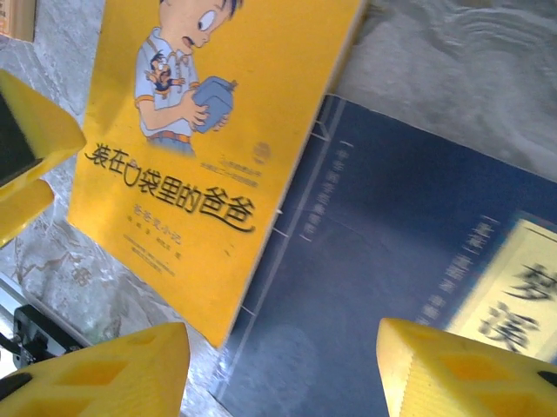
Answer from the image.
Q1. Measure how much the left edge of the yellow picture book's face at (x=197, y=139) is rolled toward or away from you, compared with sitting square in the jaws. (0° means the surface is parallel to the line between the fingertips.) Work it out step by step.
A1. Normal (right, down, forward): x=-0.46, y=0.13, z=-0.88
Line between the fingertips: x=1.00, y=-0.02, z=-0.01
Result: 27 degrees away

